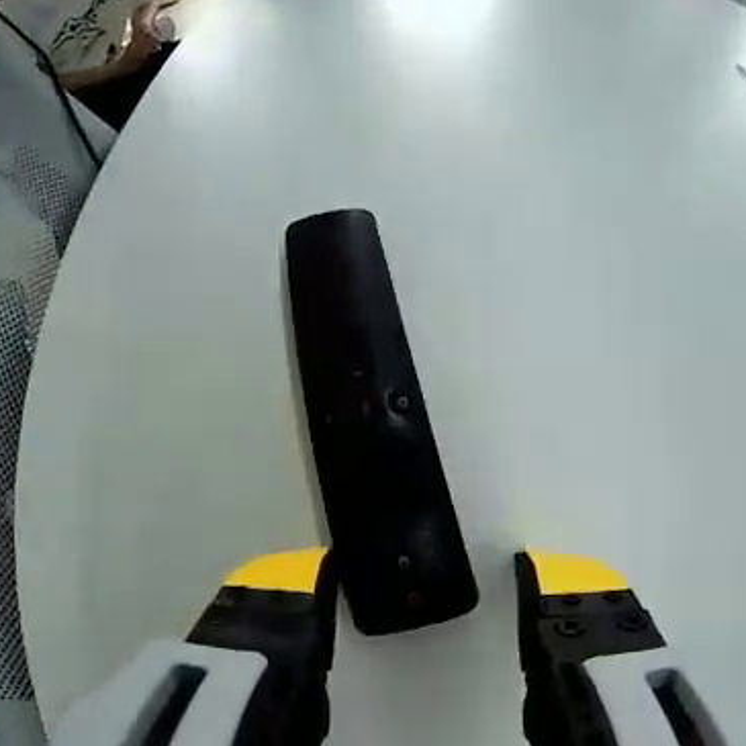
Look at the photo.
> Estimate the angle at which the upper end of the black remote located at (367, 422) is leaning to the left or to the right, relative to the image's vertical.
to the left by 13 degrees
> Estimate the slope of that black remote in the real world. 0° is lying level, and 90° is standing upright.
0 degrees
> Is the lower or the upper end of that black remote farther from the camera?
the upper end
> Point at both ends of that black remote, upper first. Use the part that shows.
(327, 212) and (420, 627)
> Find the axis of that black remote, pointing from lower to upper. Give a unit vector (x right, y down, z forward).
x=-0.20, y=-0.89, z=0.40
